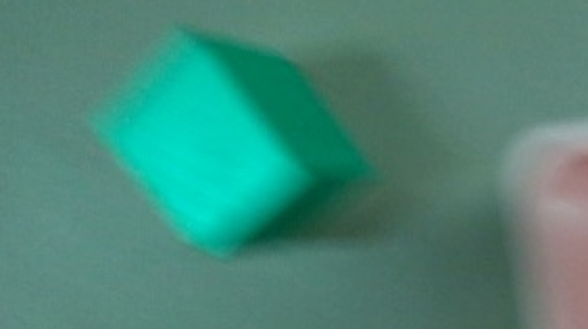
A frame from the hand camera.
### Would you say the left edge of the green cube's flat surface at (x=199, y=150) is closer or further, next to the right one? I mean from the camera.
further

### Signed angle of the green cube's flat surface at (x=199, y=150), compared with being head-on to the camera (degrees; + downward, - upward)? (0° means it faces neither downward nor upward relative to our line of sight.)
4

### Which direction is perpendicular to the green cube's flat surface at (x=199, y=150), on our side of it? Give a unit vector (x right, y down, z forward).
[-0.50, 0.06, -0.86]

